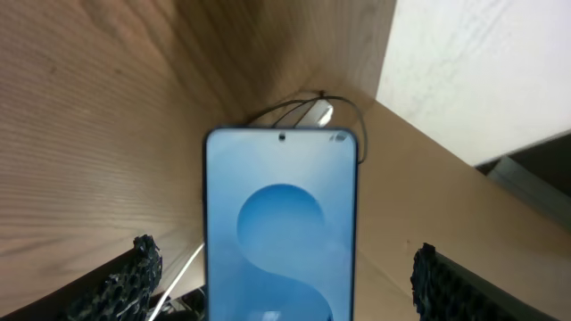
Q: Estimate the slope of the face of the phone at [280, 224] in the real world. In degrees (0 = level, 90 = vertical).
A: 70°
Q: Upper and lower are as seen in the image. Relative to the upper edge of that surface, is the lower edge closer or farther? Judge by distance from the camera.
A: farther
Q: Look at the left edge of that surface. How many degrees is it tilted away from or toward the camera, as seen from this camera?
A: 0°
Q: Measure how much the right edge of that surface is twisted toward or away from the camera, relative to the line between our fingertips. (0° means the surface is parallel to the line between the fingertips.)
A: away by 1°
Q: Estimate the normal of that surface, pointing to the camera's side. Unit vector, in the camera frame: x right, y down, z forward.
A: (0.01, 0.10, -0.99)
